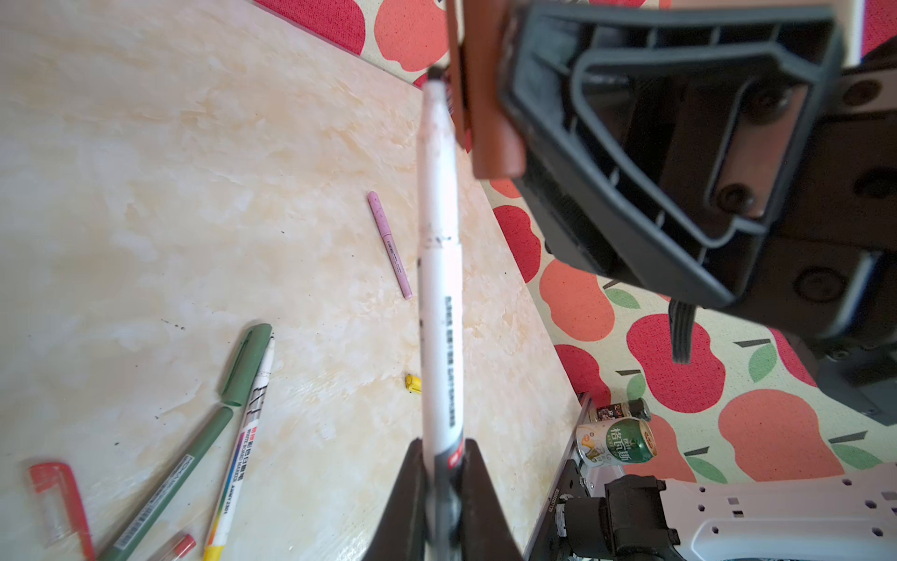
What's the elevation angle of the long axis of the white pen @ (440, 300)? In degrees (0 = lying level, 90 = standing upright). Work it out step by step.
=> Ends: lower (447, 560); upper (433, 67)
Axis, upper to lower (right, down, forward): x=0.02, y=0.97, z=0.23
Up: x=0.73, y=-0.39, z=-0.57
Result: 29°
